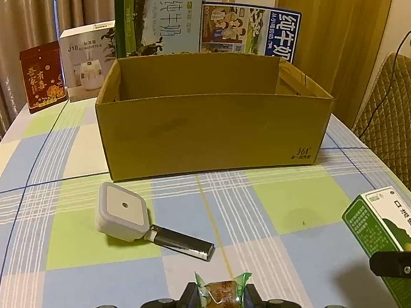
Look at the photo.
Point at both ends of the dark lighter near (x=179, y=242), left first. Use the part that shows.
(x=146, y=230) and (x=213, y=254)

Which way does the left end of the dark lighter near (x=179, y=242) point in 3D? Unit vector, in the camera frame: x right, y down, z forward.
[-0.93, -0.25, 0.28]

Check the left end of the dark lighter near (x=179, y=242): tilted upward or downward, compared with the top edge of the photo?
Up

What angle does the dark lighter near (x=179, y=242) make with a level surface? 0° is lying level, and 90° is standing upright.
0 deg

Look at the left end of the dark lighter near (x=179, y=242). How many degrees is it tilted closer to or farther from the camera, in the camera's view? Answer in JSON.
{"direction": "farther", "degrees": 16}

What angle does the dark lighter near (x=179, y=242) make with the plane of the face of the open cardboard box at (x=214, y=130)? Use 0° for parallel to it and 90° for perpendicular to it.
32 deg

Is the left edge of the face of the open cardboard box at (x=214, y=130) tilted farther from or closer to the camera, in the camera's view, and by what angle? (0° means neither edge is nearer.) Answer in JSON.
{"direction": "closer", "degrees": 13}

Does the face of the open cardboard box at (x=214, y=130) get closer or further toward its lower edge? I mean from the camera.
Further

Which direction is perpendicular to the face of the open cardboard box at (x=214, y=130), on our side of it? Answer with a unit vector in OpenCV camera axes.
[0.17, 0.60, -0.78]

